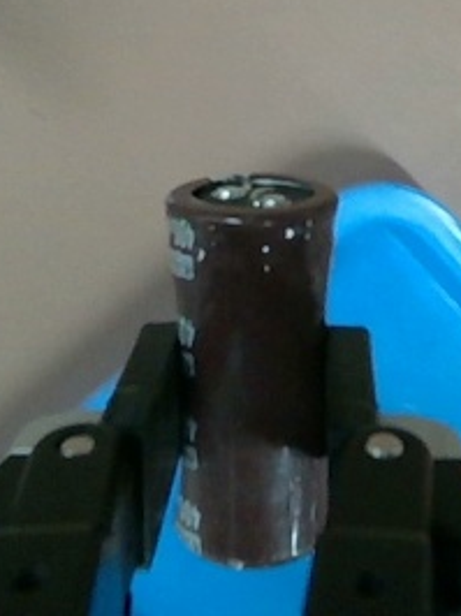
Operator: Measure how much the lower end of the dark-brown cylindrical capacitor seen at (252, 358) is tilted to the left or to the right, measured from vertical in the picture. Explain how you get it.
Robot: Ends: lower (254, 565); upper (249, 174)
Result: Right by 1 degree
